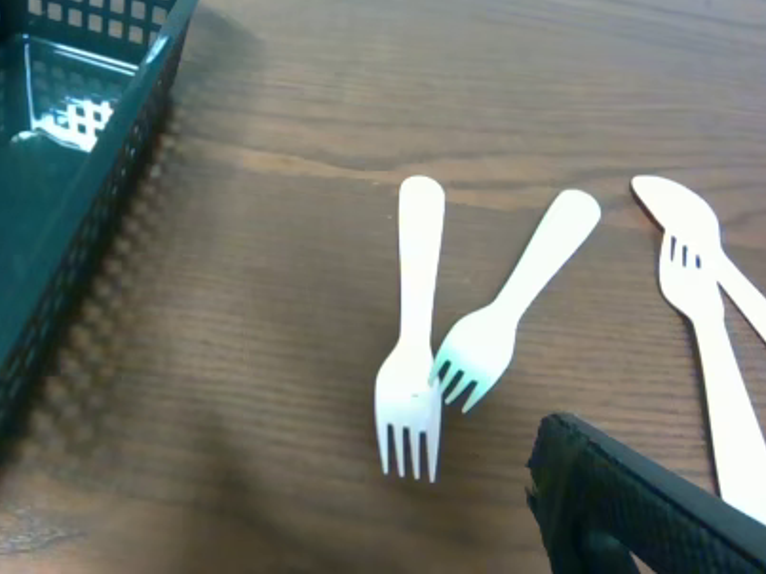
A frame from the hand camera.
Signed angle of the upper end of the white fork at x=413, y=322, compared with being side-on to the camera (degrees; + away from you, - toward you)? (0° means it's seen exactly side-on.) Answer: 37
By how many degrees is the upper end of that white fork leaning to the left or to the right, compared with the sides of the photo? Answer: 5 degrees right
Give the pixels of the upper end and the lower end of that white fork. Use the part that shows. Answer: x=425, y=177 and x=400, y=475
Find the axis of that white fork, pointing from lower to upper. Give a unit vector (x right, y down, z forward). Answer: x=0.11, y=-0.78, z=0.62
